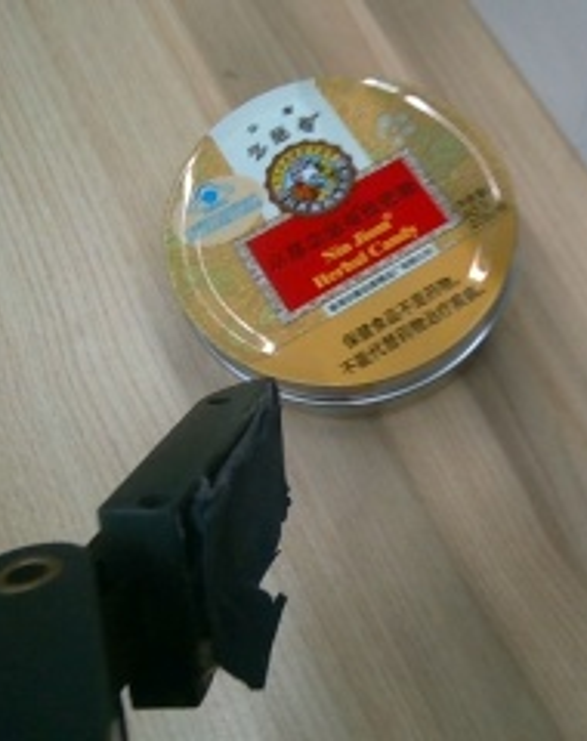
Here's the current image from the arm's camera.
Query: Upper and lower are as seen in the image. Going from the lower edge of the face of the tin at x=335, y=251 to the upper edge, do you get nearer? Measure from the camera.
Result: No.
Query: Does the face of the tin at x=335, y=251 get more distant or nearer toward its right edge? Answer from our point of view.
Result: Nearer.
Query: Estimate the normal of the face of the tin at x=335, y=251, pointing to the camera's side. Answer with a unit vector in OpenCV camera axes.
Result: [-0.19, -0.31, -0.93]
